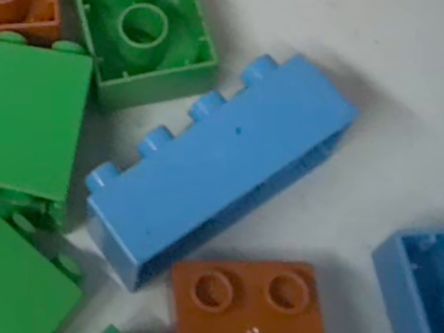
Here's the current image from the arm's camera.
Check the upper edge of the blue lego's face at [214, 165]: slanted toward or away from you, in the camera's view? away
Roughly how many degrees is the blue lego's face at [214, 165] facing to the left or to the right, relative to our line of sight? right by 7°
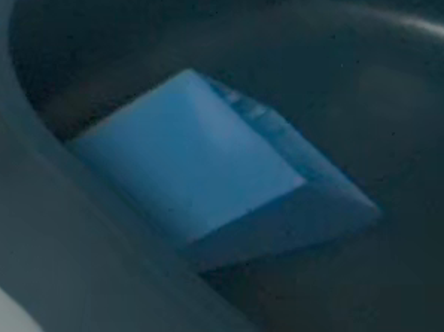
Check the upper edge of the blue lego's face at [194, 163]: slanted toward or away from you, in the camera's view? away
